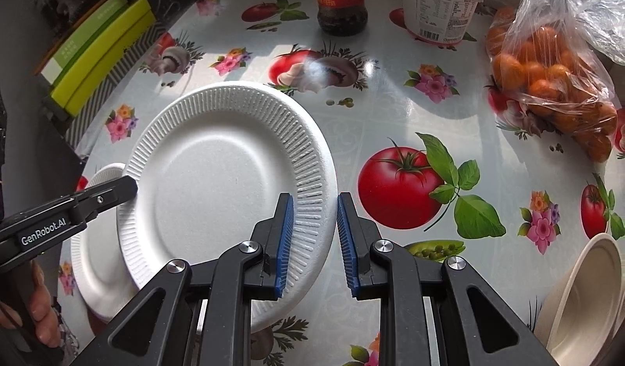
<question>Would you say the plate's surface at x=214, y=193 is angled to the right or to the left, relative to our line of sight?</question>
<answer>left</answer>
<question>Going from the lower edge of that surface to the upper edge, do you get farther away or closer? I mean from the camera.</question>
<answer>farther away</answer>
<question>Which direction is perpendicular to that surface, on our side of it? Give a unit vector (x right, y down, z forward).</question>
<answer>[-0.18, -0.32, -0.93]</answer>
